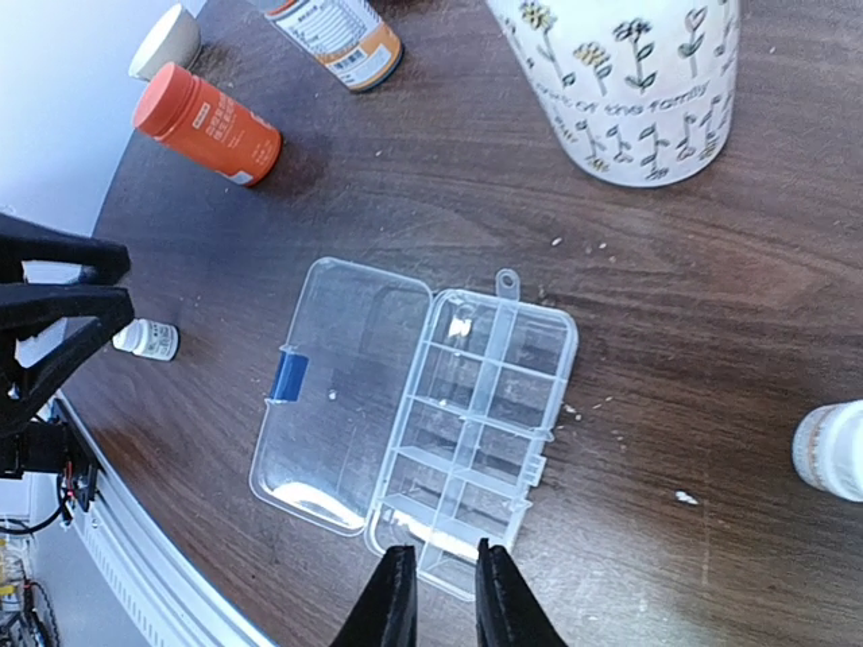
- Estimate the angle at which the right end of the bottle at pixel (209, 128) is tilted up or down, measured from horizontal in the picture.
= 31° down
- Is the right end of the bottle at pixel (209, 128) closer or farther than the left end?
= Farther
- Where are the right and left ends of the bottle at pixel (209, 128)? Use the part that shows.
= (272, 167) and (146, 89)
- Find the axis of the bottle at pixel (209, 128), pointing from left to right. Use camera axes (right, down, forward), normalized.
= [0.49, 0.23, 0.84]
